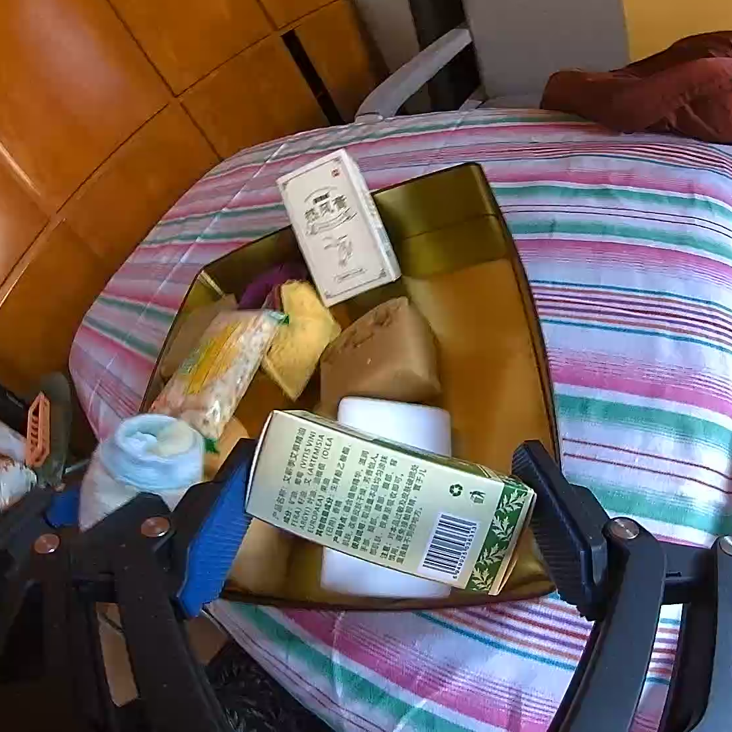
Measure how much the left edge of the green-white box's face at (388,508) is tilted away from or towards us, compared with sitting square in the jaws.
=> 4° away
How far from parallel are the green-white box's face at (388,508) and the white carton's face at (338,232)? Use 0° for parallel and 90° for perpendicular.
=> 31°
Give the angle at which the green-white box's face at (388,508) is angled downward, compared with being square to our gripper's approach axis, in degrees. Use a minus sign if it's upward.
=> -34
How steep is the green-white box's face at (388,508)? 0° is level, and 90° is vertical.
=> 26°
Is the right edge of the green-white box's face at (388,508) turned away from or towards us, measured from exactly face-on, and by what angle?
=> 4° towards
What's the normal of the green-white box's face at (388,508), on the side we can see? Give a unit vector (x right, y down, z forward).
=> (-0.12, -0.26, -0.96)
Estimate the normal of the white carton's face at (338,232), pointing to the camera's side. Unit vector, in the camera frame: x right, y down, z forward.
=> (-0.13, 0.27, -0.95)
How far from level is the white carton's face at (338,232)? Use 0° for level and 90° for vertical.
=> 51°
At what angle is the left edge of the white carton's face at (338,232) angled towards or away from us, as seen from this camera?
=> 12° away
